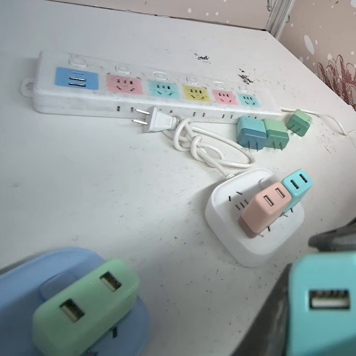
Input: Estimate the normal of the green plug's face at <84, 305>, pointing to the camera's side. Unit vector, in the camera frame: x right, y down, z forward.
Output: (0.19, -0.57, -0.80)
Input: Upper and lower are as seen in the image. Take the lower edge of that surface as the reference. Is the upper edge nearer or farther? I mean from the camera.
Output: Farther.
